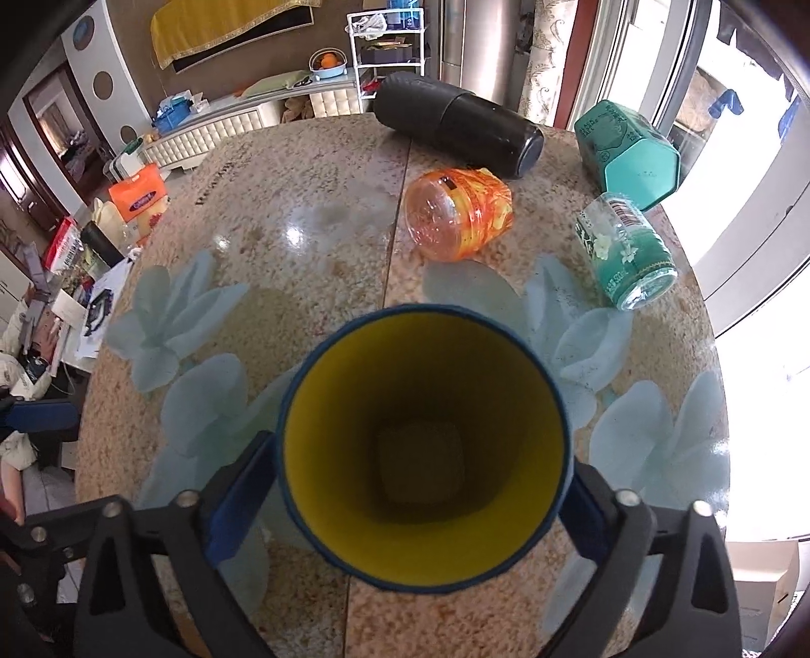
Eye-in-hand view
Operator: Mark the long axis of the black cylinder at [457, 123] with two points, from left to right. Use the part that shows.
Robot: [376, 92] and [534, 163]
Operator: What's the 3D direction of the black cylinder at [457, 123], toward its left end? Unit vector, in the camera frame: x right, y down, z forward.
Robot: (-0.77, -0.61, 0.21)
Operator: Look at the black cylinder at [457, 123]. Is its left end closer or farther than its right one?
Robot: Farther
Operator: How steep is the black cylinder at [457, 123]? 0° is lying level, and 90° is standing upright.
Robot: 6 deg
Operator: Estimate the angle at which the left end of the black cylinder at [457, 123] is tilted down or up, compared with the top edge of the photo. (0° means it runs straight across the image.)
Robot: Up by 24 deg
